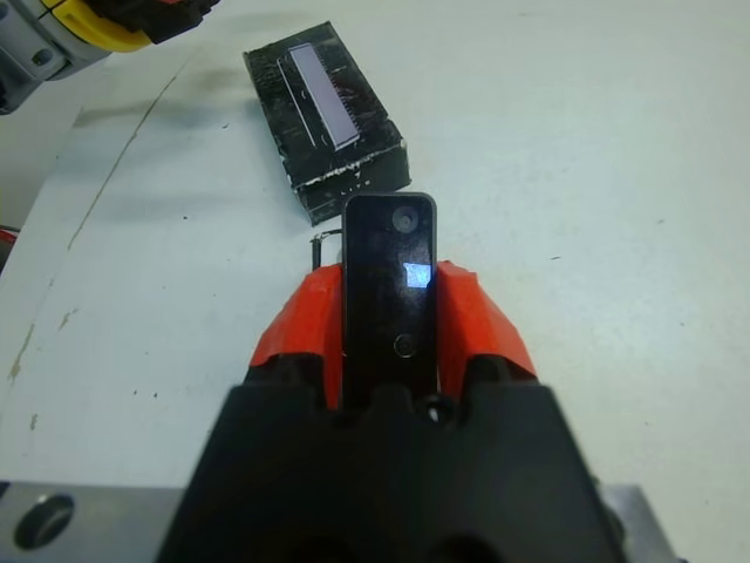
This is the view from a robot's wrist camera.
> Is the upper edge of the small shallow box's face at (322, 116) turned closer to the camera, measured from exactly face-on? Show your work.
Normal (right, down, forward): x=-0.11, y=-0.44, z=-0.89
Result: no
